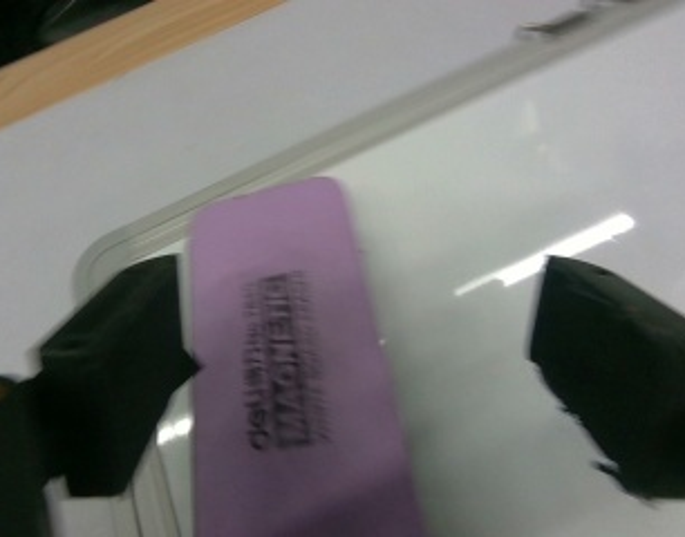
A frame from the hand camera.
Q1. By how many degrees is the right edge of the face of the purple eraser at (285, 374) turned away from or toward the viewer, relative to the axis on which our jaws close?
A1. 9 degrees toward.

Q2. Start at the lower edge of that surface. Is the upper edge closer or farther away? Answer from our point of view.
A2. Farther away.

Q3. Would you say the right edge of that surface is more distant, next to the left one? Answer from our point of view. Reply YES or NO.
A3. NO

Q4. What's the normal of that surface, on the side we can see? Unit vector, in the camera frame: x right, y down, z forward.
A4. (-0.11, -0.50, -0.86)

